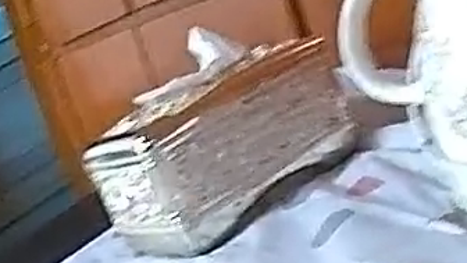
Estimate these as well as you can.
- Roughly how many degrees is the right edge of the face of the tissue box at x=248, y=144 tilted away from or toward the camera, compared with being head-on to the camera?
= 31° away
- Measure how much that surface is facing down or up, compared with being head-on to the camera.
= 1° up
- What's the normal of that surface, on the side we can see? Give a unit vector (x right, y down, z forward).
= (0.49, -0.03, -0.87)
